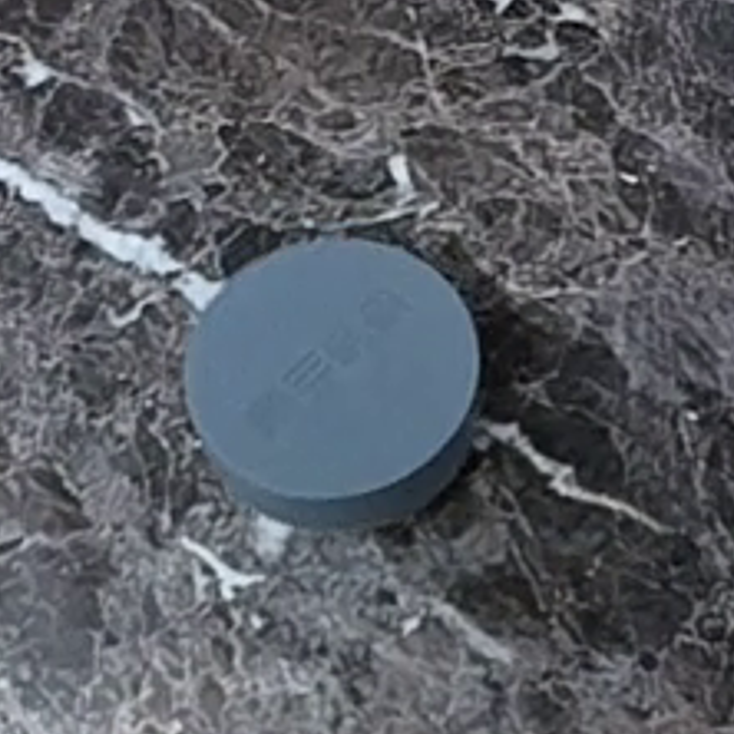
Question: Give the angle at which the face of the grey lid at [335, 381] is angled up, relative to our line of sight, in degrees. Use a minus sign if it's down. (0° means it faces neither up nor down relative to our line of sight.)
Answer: 18

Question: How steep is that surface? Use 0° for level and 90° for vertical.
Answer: 1°

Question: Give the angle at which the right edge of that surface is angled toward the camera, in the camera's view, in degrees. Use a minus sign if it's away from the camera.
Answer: 11

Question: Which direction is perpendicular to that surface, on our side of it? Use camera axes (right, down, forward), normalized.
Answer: [-0.16, -0.32, -0.93]

